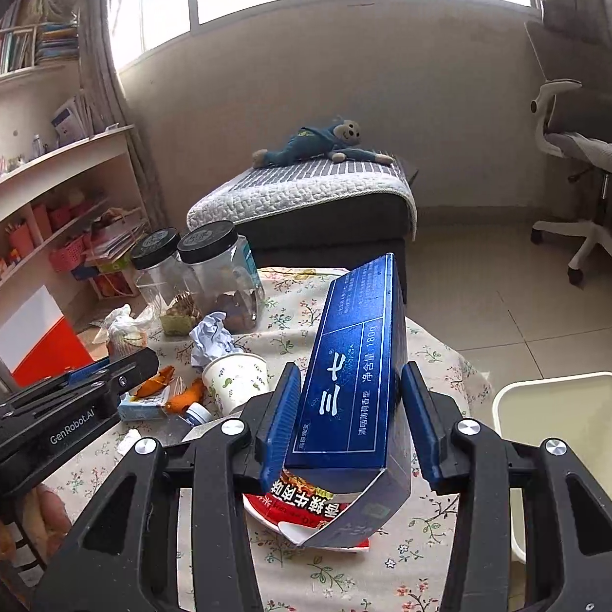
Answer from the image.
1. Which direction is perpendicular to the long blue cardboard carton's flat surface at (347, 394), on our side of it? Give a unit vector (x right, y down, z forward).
(-0.45, -0.74, -0.50)
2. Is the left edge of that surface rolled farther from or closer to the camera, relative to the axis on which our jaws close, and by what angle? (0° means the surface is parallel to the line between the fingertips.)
22° farther
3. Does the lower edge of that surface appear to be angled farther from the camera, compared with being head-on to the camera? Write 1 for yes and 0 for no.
0
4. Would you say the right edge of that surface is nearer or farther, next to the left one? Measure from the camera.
nearer
